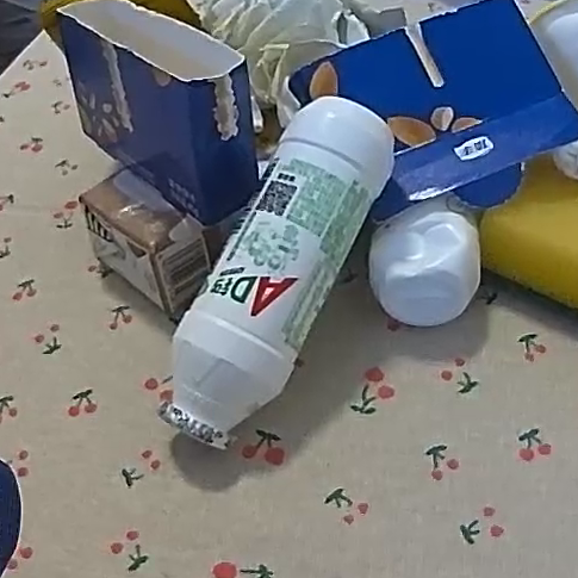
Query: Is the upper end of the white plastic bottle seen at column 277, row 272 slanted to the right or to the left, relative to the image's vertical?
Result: Right
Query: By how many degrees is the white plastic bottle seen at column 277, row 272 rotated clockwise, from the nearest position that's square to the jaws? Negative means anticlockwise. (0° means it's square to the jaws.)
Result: 29
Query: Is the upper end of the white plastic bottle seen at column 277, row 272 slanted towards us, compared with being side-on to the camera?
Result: Nope
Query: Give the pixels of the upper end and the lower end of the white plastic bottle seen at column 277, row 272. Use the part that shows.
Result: column 363, row 106 and column 193, row 439
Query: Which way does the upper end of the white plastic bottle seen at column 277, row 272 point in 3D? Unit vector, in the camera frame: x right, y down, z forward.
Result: (0.45, -0.88, 0.14)
